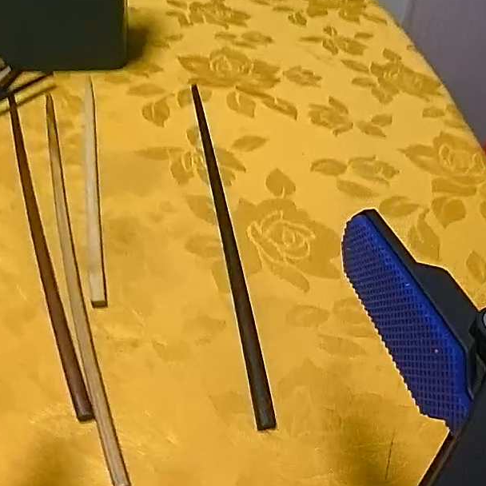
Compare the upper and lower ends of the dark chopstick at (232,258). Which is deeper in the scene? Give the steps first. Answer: Ends: upper (193,85); lower (267,429)
Axis, lower to upper (right, down, forward): x=-0.19, y=-0.76, z=0.62
Result: The upper end.
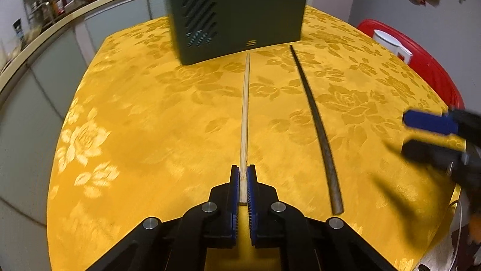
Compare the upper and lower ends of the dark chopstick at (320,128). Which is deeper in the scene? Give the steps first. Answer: Ends: upper (290,45); lower (338,214)
Axis, lower to upper (right, down, forward): x=0.05, y=-0.78, z=0.62
Result: The upper end.
